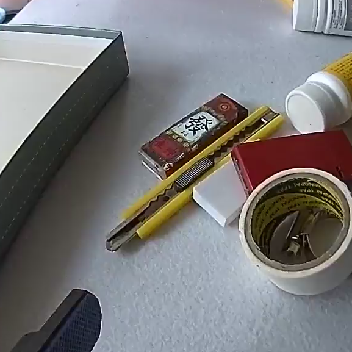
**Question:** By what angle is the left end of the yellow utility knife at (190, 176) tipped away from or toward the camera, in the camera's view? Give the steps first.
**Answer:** Ends: left (108, 249); right (274, 106)
Axis, right to left (right, down, forward): x=-0.72, y=0.60, z=-0.35
Result: 24° toward the camera

